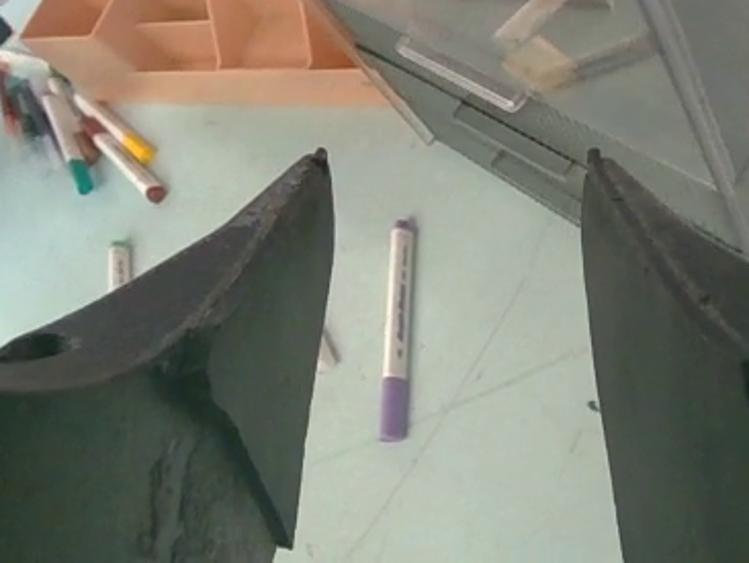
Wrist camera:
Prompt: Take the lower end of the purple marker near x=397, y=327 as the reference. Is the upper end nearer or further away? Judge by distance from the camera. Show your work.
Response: Ends: upper x=402, y=219; lower x=393, y=441
Axis, lower to upper (right, down, forward): [0.04, -0.92, 0.38]
Result: further away

